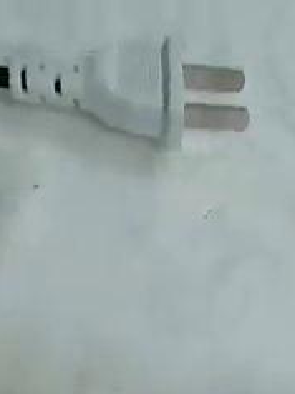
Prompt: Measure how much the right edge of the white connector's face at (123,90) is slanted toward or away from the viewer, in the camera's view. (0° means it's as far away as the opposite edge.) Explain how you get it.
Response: Normal (right, down, forward): (0.07, -0.40, -0.91)
Result: 3 degrees away

